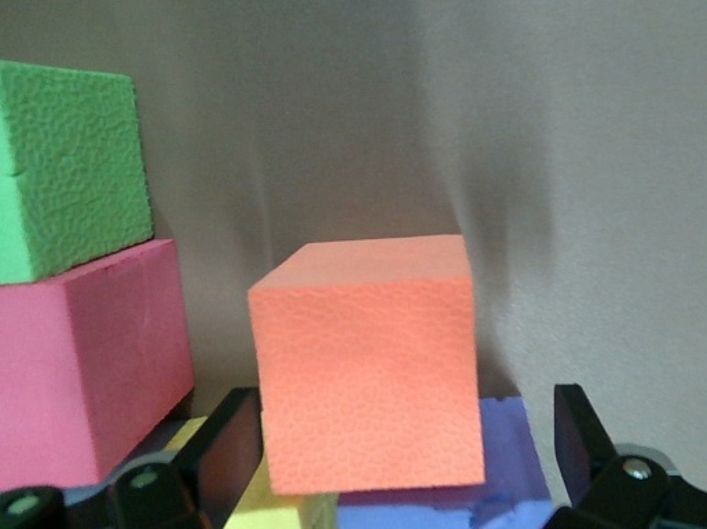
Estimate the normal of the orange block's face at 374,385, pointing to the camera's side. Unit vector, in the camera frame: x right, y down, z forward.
x=-0.14, y=0.23, z=-0.96
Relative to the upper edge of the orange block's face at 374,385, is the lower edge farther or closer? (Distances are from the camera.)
farther
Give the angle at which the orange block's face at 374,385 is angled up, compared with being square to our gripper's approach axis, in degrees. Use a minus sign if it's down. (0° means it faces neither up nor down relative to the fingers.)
0
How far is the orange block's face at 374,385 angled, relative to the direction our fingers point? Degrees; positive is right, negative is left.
1
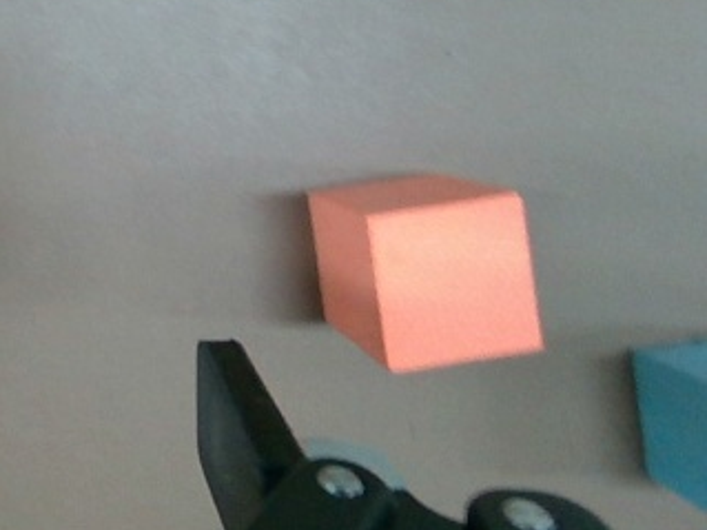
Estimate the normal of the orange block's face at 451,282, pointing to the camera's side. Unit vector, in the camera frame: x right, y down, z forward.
x=0.38, y=0.23, z=-0.90
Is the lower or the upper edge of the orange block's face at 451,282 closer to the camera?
the upper edge
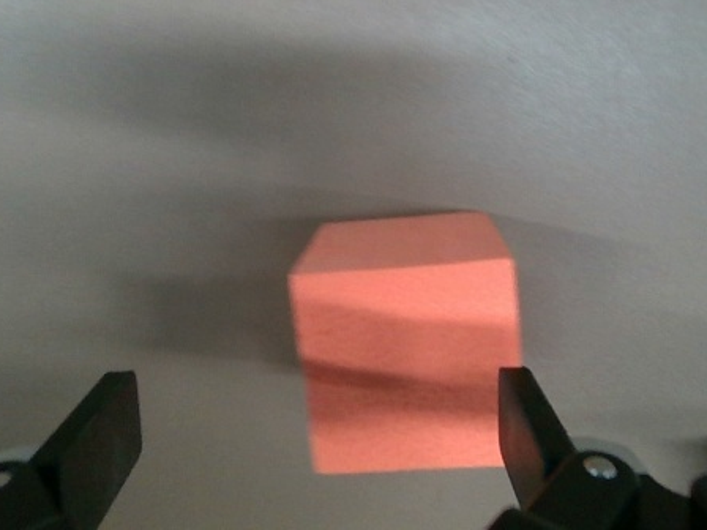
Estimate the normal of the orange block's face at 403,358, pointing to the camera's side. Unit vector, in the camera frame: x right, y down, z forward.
x=-0.10, y=0.29, z=-0.95
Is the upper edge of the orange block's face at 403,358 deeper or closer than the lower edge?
closer
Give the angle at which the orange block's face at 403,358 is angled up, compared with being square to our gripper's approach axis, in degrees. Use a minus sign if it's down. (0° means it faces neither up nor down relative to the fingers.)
0
